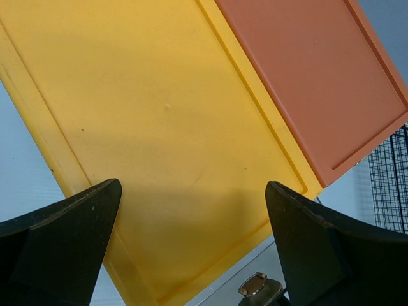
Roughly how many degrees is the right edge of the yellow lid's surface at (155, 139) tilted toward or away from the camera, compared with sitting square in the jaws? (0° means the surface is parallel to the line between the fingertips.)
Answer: 19 degrees away
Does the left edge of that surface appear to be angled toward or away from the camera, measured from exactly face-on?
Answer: toward
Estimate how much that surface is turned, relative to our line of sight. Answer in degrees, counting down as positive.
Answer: -15
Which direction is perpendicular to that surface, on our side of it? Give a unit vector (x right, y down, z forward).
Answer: x=0.33, y=-0.20, z=-0.92
